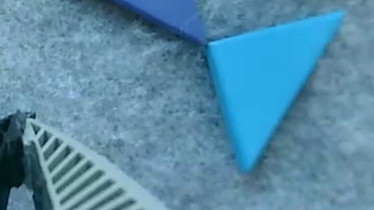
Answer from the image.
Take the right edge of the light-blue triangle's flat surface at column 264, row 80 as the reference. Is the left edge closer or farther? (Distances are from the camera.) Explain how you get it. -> Normal (right, down, forward): x=0.12, y=0.02, z=-0.99
Result: Closer
